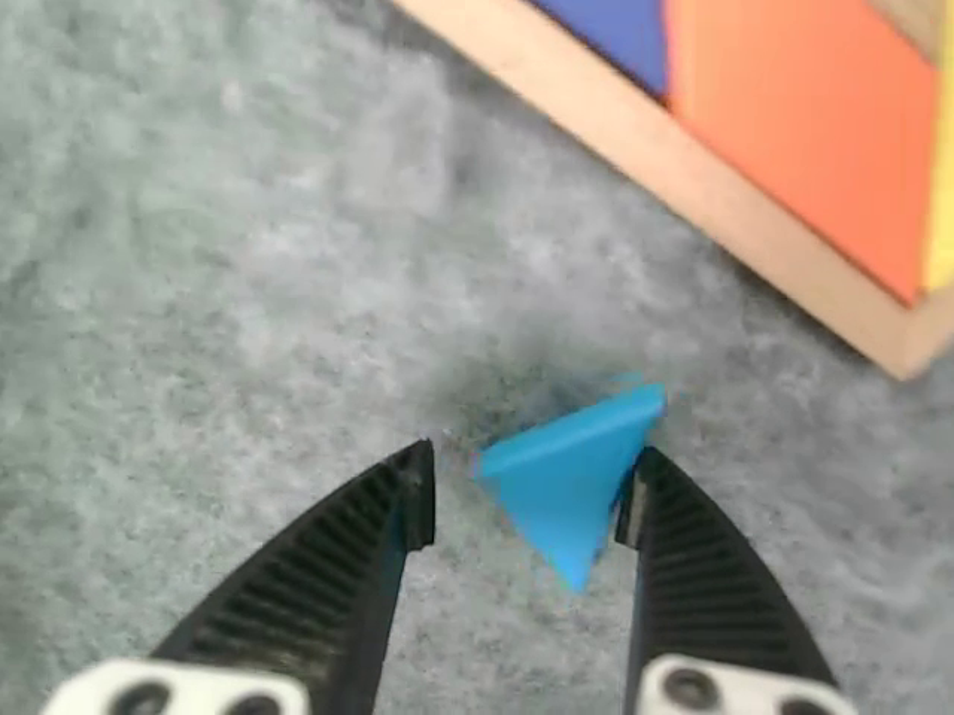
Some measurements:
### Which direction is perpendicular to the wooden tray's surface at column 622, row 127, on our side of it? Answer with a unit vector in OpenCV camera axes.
x=-0.04, y=0.43, z=-0.90

